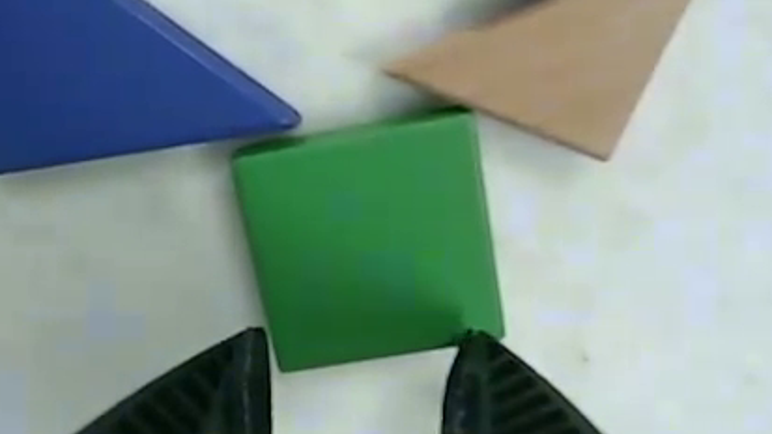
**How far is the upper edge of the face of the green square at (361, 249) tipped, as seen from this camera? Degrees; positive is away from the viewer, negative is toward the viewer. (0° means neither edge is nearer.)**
-21

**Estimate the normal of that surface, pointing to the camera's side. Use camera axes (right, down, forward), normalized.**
[0.01, 0.33, -0.95]

